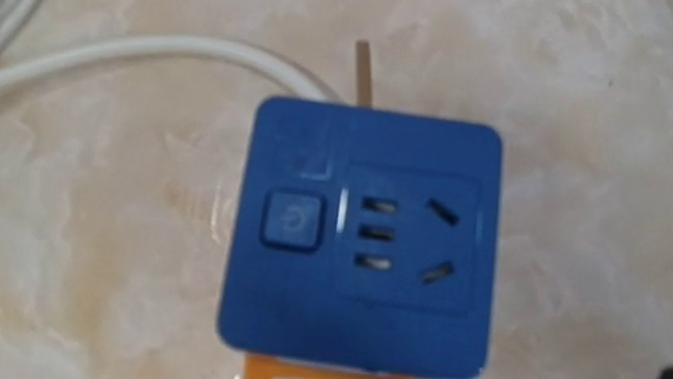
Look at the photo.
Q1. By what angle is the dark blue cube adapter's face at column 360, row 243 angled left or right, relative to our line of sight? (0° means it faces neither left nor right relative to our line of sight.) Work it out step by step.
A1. Normal (right, down, forward): x=0.03, y=-0.24, z=-0.97
Result: Right by 4 degrees

